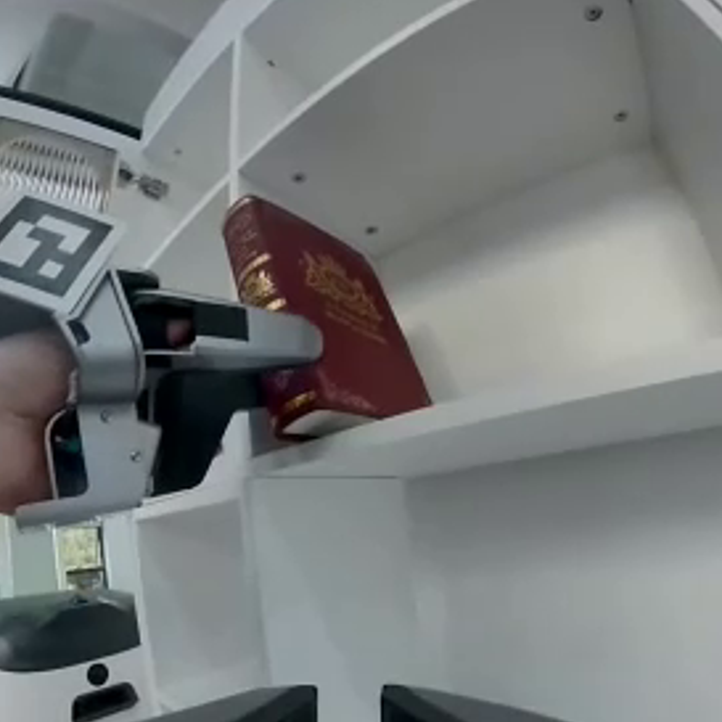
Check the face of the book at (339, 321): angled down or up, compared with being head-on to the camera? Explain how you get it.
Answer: Normal (right, down, forward): x=0.69, y=-0.56, z=-0.46
Result: up
